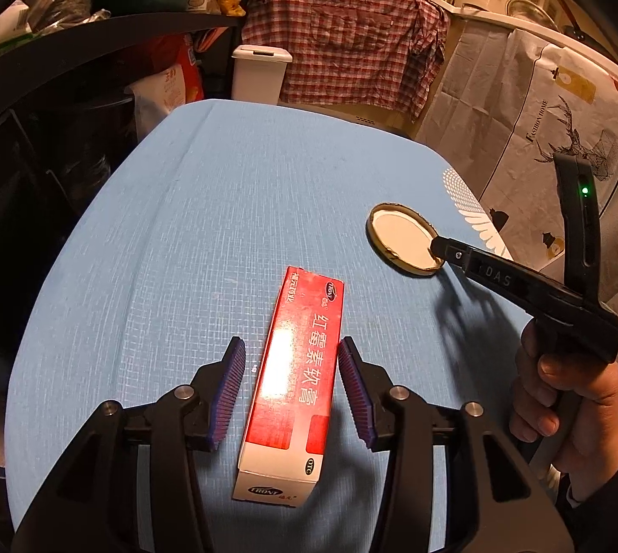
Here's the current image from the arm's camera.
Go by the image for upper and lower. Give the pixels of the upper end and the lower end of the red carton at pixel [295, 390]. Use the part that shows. [314, 270] and [273, 507]
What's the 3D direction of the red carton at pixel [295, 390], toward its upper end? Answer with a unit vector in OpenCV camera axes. x=0.12, y=-0.74, z=0.67
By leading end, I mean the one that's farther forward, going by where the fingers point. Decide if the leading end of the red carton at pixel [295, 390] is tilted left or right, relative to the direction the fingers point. Right.
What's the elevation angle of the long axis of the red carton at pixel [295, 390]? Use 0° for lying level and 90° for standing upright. 5°.
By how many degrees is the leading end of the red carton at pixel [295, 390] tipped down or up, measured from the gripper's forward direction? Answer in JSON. {"direction": "up", "degrees": 33}
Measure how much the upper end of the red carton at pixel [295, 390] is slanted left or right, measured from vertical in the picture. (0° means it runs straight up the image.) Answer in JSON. {"direction": "right", "degrees": 10}
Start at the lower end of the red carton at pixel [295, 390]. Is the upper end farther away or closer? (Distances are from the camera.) Farther away.
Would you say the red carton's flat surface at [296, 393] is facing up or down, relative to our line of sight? Up.
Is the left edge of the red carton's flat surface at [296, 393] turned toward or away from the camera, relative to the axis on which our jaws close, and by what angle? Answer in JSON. {"direction": "toward", "degrees": 9}
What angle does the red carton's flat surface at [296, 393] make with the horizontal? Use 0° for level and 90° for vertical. 6°.
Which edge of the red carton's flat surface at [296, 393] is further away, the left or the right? Right.
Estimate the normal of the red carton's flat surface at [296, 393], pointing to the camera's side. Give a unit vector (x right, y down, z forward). x=0.22, y=-0.63, z=-0.74
